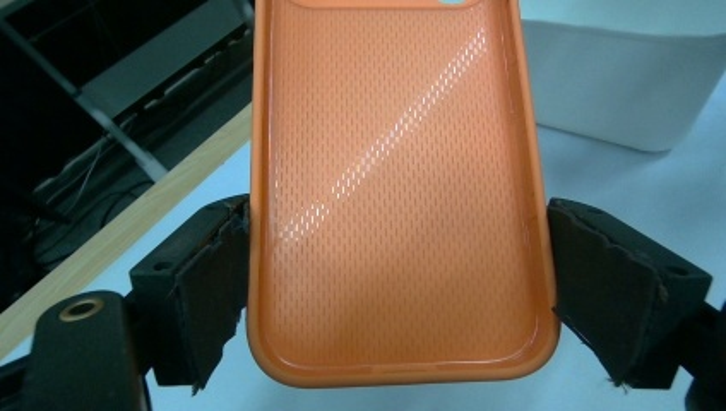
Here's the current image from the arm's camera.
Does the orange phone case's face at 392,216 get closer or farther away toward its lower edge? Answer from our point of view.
Closer
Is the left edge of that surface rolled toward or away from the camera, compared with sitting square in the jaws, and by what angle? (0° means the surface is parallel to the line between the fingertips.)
Toward by 3 degrees
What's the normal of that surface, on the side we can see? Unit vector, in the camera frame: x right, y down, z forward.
x=0.05, y=-0.20, z=-0.98
